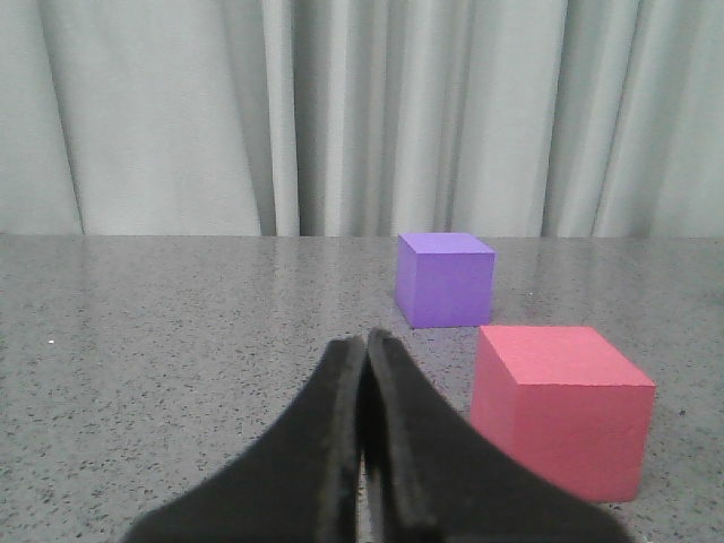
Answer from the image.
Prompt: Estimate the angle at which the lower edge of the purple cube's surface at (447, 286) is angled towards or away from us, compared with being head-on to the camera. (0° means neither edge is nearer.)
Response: Away by 22°.

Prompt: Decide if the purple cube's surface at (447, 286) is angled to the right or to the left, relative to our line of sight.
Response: Right.

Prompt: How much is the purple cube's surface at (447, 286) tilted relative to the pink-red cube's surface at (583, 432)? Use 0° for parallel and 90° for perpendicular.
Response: 6°.

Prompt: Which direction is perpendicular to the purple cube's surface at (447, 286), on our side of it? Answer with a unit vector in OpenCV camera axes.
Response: (0.16, 0.33, -0.93)

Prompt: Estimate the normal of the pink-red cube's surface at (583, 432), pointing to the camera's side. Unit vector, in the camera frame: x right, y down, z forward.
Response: (0.04, 0.32, -0.95)

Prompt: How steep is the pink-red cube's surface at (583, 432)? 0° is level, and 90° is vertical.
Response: 90°.

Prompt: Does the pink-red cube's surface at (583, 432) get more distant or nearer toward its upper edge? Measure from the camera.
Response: Nearer.

